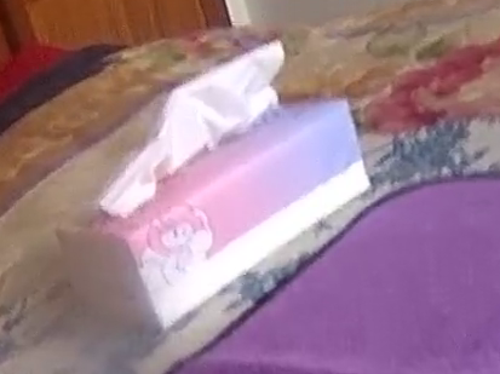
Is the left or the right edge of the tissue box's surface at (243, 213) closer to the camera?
Left
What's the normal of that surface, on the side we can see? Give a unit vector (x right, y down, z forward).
[0.59, 0.01, -0.81]
